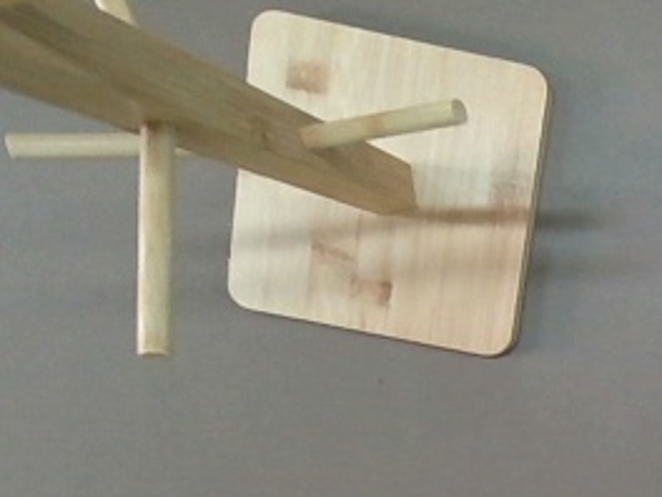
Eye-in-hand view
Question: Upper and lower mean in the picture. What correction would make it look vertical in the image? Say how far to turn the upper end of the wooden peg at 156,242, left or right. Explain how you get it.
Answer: Ends: upper 159,122; lower 153,356
Result: Turn it 2° left.

